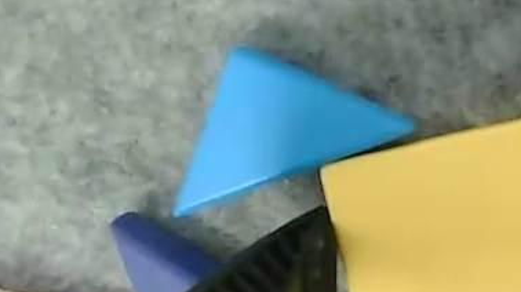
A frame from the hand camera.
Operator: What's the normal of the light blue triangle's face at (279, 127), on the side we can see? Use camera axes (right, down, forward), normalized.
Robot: [-0.30, 0.20, -0.93]
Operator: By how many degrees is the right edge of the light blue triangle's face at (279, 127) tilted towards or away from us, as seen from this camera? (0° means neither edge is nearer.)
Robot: Towards by 16 degrees.
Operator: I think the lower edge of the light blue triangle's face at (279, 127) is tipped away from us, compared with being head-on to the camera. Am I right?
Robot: Yes.
